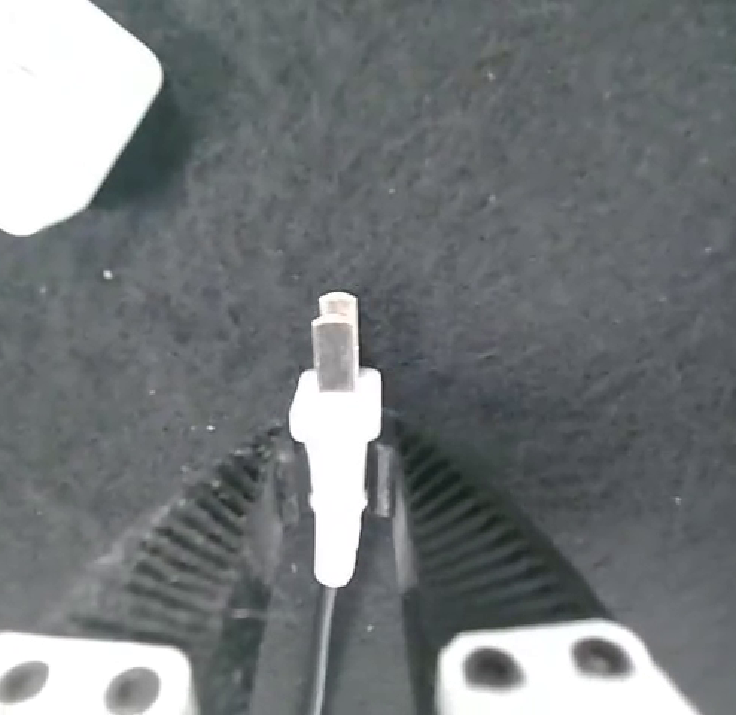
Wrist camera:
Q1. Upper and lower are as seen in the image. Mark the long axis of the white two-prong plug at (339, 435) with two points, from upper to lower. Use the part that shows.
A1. (341, 292) and (337, 587)

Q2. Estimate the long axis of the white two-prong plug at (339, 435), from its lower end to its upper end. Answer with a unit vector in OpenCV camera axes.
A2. [0.03, -0.89, -0.45]

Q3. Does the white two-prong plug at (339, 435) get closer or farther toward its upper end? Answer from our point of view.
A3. Closer

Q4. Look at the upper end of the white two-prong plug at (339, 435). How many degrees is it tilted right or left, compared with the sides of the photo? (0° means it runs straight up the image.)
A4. 1° right

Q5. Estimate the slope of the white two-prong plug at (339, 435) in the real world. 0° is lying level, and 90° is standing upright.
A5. 3°

